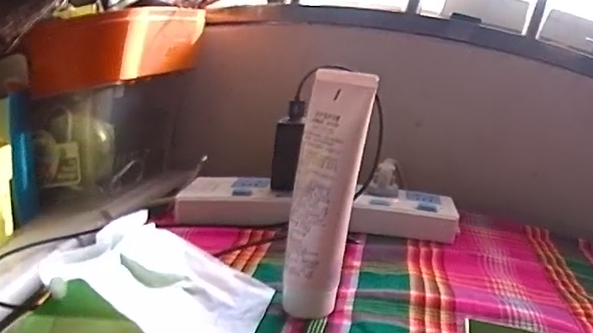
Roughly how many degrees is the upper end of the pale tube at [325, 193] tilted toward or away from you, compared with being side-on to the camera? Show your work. Ends: upper [352, 71]; lower [306, 318]
Axis, lower to upper (right, down, forward): (0.12, -0.98, -0.17)
Result: 13 degrees toward
